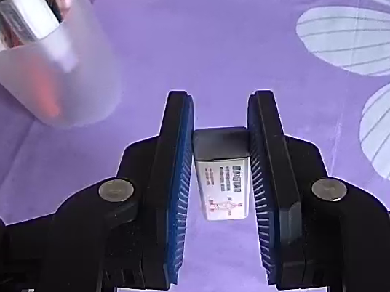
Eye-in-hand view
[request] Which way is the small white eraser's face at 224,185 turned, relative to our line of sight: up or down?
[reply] Down
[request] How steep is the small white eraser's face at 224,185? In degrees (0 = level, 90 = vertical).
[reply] 69°
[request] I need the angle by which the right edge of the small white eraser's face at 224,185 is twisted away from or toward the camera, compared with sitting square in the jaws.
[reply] Away by 2°
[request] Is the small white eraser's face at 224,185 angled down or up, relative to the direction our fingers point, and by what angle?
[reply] Down by 13°
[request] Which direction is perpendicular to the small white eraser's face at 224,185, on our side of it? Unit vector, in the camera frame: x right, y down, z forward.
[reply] x=-0.01, y=0.74, z=-0.67
